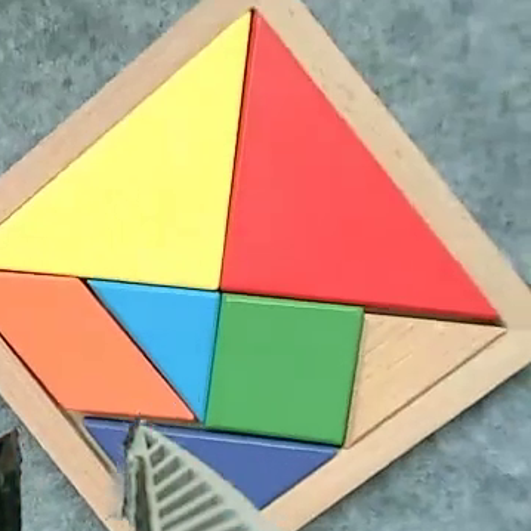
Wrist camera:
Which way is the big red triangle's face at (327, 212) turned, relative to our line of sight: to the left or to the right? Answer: right
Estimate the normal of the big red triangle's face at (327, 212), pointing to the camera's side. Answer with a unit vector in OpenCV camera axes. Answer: (0.20, -0.05, -0.98)
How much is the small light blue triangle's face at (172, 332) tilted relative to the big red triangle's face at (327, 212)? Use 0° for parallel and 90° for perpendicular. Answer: 1 degree
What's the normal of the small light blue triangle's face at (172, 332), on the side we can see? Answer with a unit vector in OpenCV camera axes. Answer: (0.19, -0.07, -0.98)
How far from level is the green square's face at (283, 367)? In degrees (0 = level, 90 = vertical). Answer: 0 degrees
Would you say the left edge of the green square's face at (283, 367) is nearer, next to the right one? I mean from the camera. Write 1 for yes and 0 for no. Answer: 1
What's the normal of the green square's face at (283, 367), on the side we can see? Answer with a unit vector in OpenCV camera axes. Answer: (0.19, -0.06, -0.98)
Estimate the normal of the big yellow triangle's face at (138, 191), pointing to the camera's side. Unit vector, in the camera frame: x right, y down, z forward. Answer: (0.17, -0.05, -0.98)
